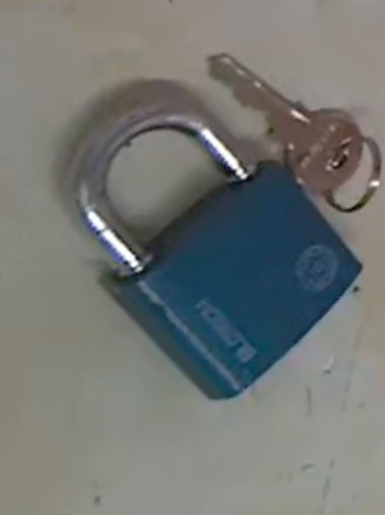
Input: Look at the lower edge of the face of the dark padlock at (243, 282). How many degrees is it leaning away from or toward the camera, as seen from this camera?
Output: Toward by 1°.
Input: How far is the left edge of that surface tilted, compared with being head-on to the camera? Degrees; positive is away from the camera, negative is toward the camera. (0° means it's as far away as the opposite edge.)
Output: -33
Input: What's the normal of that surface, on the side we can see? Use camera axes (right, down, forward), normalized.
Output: (0.53, -0.02, -0.85)
